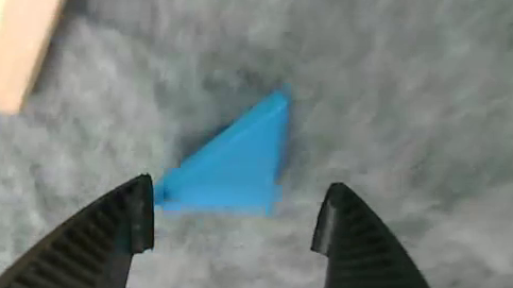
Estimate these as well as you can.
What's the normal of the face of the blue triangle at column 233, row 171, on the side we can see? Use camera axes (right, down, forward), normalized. [0.16, 0.53, -0.83]
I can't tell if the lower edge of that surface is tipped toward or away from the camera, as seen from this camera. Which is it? Away from the camera.
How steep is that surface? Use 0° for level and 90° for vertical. 4°.
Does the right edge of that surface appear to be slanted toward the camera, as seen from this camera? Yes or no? No.
